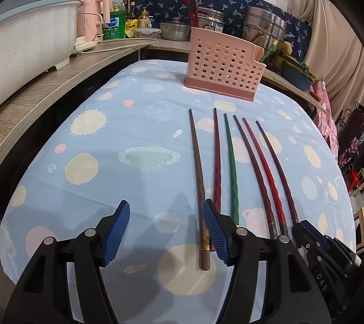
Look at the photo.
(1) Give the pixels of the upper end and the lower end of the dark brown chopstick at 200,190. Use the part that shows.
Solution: 190,109 and 204,270
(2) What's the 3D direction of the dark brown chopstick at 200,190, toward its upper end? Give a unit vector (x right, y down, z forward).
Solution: x=-0.03, y=-0.79, z=0.61
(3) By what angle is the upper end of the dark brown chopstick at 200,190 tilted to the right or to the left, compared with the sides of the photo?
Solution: 5° to the left
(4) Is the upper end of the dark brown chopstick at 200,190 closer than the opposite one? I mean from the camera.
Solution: no
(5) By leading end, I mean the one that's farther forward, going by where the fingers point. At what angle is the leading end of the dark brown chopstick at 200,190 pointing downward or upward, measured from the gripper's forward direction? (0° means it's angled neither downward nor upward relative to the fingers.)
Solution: 37° upward
